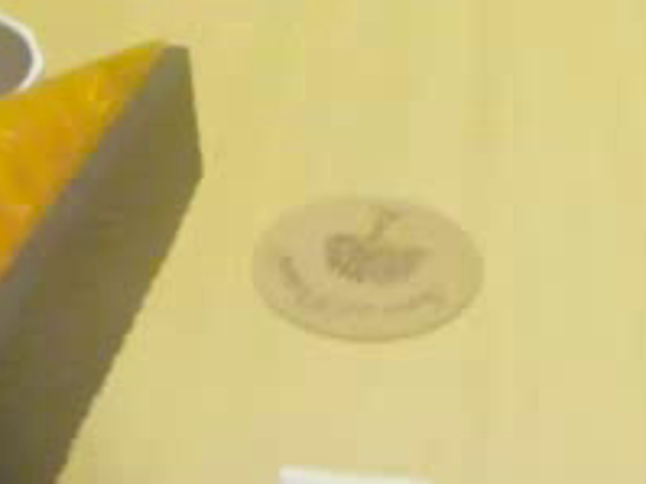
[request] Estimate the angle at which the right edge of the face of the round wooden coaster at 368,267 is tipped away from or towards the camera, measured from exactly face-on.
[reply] 0 degrees
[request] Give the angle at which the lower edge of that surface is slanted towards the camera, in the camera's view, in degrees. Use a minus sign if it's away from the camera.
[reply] 29
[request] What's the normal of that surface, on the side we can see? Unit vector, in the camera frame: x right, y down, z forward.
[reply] [-0.02, -0.51, -0.86]
